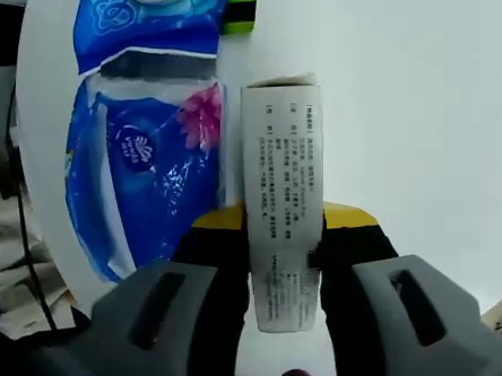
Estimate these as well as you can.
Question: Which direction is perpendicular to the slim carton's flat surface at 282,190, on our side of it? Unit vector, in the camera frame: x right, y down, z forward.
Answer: [-0.09, 0.32, -0.94]

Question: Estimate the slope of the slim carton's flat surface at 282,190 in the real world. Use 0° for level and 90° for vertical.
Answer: 2°.

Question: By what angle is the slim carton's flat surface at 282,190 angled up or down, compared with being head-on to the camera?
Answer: Down by 19°.

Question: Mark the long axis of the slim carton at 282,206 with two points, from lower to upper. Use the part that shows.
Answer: 287,332 and 277,76

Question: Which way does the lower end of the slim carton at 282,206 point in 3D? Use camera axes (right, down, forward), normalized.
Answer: [0.05, 0.95, 0.32]

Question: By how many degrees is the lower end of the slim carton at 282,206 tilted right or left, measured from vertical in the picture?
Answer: Right by 2°.

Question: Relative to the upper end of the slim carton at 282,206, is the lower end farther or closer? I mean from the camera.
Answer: Farther.

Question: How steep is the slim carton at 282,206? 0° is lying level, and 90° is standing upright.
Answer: 2°.

